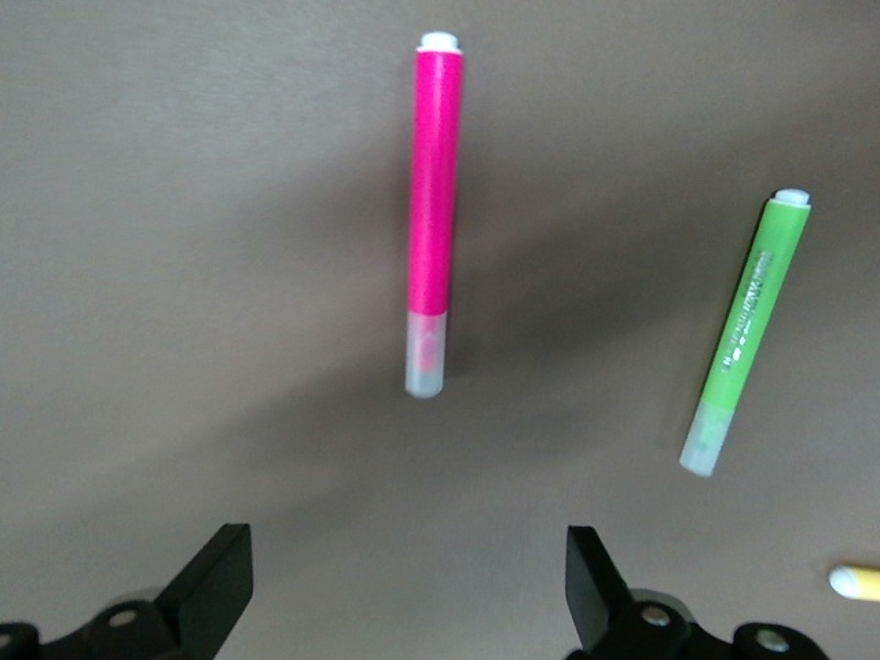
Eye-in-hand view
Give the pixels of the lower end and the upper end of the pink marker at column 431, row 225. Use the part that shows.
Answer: column 425, row 397 and column 438, row 32
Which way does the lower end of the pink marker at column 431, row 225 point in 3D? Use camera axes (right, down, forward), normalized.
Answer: x=-0.04, y=0.92, z=0.39
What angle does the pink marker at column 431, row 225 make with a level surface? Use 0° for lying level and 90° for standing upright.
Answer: 2°
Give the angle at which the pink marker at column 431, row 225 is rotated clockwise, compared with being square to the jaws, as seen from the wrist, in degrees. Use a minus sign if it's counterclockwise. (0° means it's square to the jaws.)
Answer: 4
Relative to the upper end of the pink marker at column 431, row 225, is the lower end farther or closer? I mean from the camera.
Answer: farther
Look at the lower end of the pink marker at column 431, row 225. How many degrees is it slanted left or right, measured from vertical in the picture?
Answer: 2° left
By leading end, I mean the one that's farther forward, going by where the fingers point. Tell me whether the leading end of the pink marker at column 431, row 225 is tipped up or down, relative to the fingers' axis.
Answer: down
